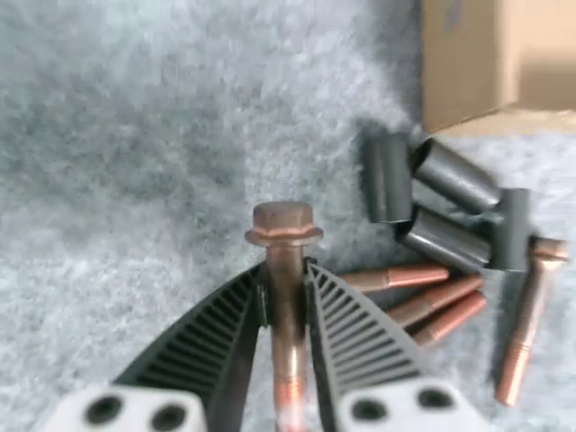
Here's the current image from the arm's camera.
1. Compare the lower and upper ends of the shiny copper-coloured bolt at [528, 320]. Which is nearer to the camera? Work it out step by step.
Ends: lower [504, 404]; upper [551, 238]
Axis, upper to lower (right, down, forward): [-0.22, 0.97, 0.08]
Result: upper
